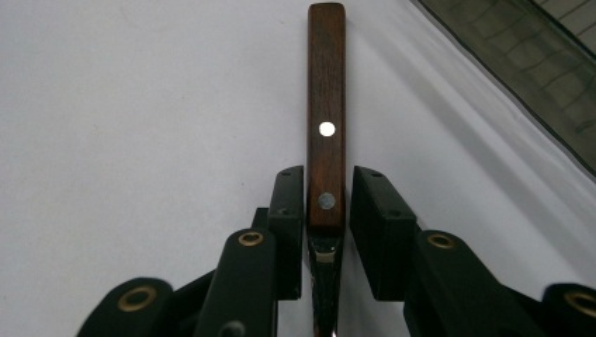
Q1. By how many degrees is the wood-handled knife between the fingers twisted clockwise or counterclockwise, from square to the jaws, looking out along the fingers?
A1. 2 degrees clockwise

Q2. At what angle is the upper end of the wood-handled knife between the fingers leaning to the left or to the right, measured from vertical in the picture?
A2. 0 degrees

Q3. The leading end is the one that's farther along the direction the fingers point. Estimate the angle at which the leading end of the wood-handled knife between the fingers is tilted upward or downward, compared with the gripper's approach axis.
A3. 58 degrees upward

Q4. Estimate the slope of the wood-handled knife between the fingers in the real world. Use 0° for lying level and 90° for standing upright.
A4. 4 degrees

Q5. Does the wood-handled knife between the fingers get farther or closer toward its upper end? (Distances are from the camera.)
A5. farther

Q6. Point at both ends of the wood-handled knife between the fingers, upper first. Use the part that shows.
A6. x=326, y=3 and x=324, y=336

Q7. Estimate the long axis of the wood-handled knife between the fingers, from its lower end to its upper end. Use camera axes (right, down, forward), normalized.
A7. x=0.03, y=-0.97, z=0.24

